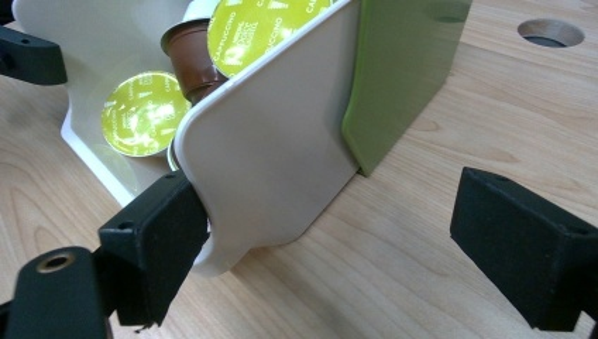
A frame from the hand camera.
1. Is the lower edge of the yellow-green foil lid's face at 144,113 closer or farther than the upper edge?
closer
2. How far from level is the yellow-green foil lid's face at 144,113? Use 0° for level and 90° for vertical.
22°
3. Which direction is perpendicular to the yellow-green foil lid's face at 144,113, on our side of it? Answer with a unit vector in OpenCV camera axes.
(-0.06, -0.28, -0.96)
